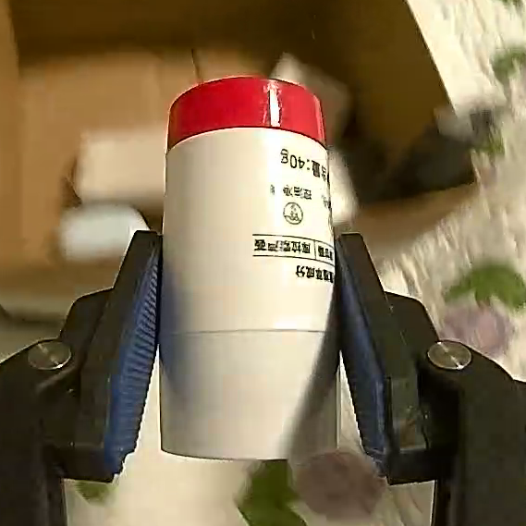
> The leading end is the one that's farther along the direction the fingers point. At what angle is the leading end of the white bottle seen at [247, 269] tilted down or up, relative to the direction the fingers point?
up by 50 degrees
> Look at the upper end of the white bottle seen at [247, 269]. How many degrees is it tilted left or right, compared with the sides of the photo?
0 degrees
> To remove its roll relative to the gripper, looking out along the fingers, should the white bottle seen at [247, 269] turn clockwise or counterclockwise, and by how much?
0 degrees
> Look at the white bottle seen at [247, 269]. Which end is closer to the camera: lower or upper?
lower
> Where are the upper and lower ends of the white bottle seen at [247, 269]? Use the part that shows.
[247, 78] and [247, 459]
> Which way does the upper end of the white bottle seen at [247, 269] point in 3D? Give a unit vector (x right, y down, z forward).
[-0.01, -0.99, 0.16]
